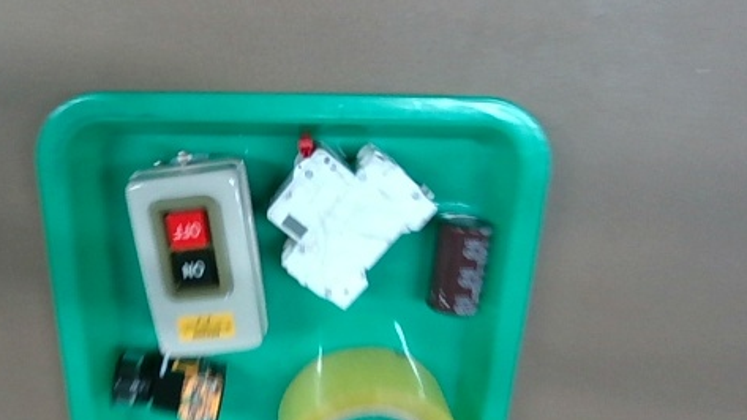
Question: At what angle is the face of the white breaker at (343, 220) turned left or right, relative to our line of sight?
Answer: 4° right

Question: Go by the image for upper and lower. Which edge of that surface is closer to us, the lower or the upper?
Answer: upper

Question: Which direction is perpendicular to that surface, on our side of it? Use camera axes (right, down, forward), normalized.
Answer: [0.11, 0.25, -0.96]

